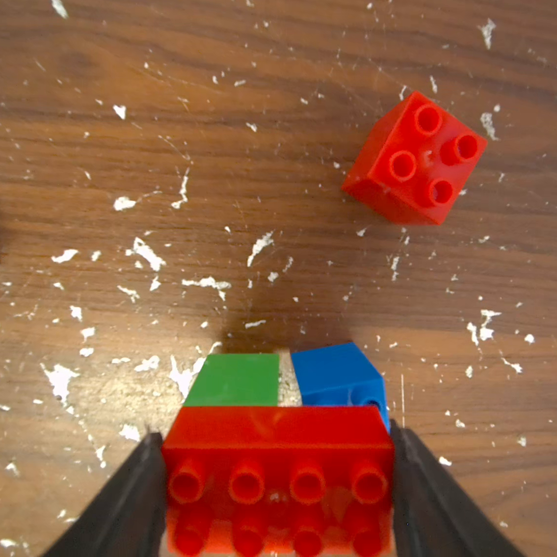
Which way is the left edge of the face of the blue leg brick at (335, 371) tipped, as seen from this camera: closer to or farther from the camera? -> farther
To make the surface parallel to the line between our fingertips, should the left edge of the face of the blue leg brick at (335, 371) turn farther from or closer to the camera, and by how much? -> turn it 10 degrees closer to the camera
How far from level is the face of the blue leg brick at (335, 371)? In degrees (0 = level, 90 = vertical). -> 89 degrees
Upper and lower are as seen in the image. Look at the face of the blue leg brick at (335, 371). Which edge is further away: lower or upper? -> upper
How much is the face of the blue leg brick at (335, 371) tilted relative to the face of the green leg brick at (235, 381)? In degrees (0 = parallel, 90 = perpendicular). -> 11 degrees
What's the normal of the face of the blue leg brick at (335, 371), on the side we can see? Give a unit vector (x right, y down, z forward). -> (-0.16, -0.97, -0.19)
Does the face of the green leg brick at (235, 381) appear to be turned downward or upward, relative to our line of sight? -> up
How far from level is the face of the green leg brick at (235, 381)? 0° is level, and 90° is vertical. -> 86 degrees
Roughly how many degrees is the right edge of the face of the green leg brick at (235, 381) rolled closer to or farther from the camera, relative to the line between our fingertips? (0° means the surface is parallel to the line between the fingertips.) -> 1 degree farther
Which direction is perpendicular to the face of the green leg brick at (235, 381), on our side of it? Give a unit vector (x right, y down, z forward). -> (0.03, -0.98, -0.21)
